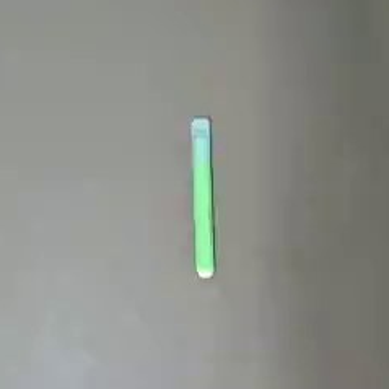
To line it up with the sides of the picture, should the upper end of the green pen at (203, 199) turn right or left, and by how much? turn it 2 degrees right
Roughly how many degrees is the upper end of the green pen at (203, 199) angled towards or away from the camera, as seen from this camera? 4 degrees away from the camera
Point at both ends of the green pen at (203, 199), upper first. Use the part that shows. (200, 117) and (205, 277)
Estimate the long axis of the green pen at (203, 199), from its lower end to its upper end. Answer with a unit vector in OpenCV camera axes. x=-0.03, y=-1.00, z=0.07
